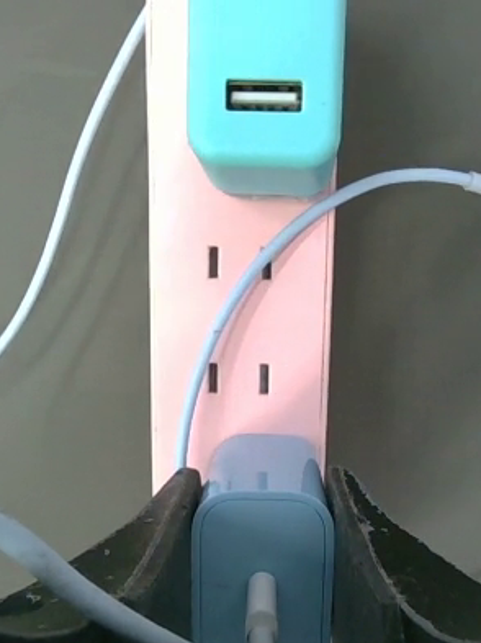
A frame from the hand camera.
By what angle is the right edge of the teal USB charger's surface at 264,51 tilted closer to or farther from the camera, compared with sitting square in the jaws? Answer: Closer by 3 degrees
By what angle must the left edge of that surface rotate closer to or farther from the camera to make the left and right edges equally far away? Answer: Turn it closer to the camera by 4 degrees
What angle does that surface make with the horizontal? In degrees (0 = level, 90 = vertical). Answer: 4 degrees
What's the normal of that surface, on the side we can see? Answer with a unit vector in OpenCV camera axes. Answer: x=-0.10, y=0.14, z=-0.99
